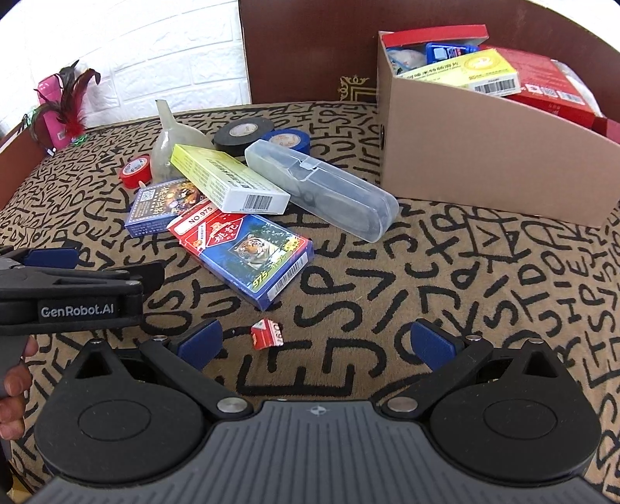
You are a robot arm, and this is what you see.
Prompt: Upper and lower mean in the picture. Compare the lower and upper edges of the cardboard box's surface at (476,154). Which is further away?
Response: lower

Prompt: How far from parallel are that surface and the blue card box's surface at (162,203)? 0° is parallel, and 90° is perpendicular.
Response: 88 deg

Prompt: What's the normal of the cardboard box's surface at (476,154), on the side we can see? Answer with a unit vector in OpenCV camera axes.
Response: (-0.17, 0.80, -0.58)

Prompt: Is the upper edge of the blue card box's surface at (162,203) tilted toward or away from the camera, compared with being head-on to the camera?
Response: away

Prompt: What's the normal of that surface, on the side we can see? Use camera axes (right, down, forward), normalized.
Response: (-0.04, -0.62, -0.78)

